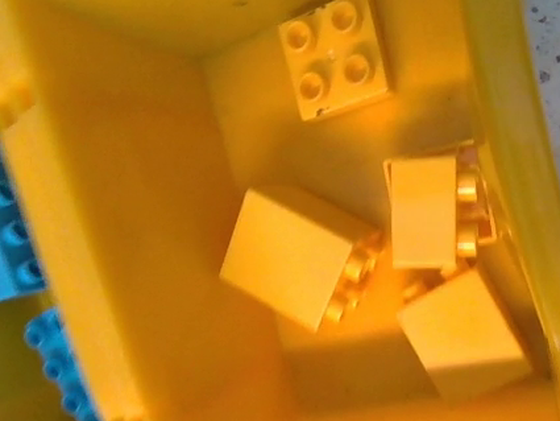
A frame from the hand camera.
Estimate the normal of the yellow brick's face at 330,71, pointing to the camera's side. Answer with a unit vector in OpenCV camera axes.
x=-0.43, y=0.02, z=-0.90
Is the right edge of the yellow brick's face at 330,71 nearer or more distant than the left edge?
Nearer.
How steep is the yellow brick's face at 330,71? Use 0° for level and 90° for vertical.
3 degrees.
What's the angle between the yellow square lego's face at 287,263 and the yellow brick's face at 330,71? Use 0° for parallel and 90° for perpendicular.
2 degrees.
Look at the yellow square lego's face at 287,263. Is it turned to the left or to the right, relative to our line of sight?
Left.
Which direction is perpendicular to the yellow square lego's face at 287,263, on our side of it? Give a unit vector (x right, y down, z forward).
x=-0.46, y=0.04, z=-0.89
